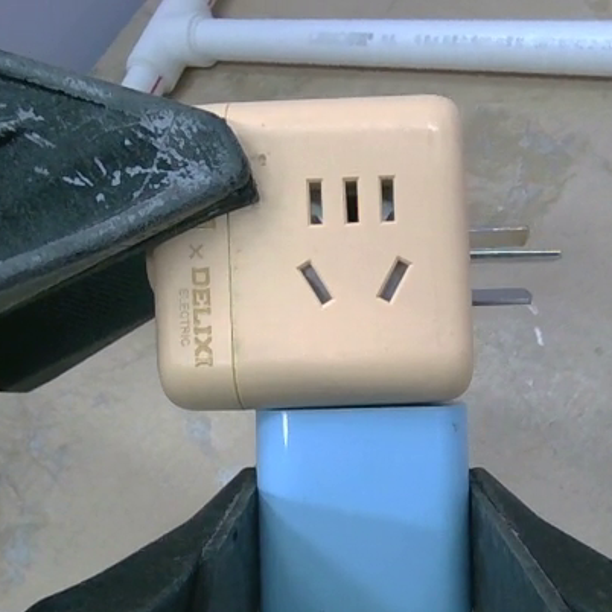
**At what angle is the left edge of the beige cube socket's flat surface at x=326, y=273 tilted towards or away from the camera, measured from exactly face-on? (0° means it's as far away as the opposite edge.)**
2 degrees away

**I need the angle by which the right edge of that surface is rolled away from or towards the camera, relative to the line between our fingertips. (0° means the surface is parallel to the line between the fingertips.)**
2 degrees away

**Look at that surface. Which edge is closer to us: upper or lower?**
Lower

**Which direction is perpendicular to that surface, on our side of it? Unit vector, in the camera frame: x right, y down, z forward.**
[-0.07, -0.11, -0.99]

